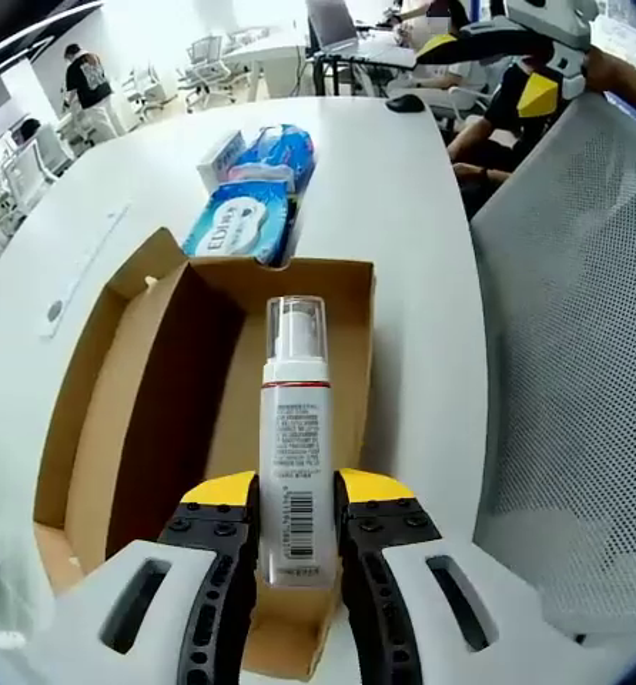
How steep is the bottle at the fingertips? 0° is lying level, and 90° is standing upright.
1 degree
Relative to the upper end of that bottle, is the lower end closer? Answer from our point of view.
Yes
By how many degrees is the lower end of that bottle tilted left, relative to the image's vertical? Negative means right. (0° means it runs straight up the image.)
-1
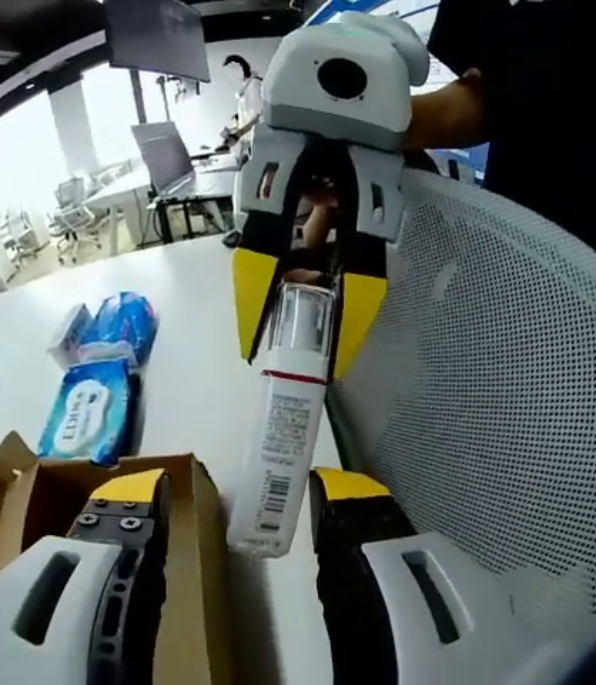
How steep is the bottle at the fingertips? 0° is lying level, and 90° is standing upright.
33 degrees
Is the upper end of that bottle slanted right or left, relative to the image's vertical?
Right
